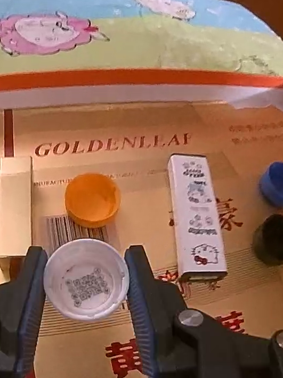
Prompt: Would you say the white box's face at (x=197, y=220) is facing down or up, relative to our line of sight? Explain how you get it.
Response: Normal (right, down, forward): (0.20, -0.56, -0.80)
Result: up

